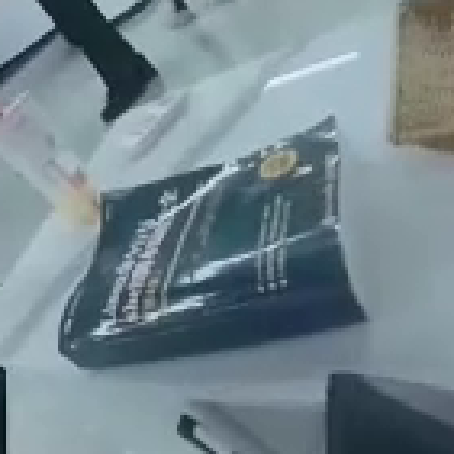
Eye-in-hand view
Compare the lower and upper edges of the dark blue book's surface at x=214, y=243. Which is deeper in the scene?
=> Upper
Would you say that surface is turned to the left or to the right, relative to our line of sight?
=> Left
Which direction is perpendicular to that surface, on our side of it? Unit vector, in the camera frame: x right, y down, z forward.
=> (-0.51, -0.64, -0.57)
